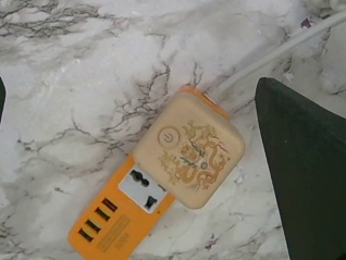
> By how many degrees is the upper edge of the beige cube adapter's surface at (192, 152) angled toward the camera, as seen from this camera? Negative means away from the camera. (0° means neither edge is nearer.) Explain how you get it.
Normal (right, down, forward): x=-0.07, y=0.12, z=-0.99
Result: 10
